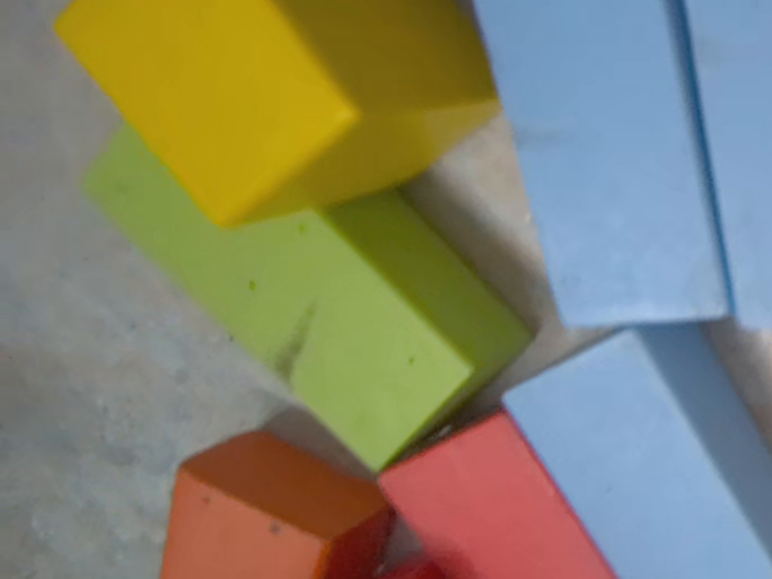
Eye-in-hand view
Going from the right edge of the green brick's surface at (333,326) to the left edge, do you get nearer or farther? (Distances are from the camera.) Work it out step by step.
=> Normal (right, down, forward): (-0.68, 0.29, -0.68)
Result: farther
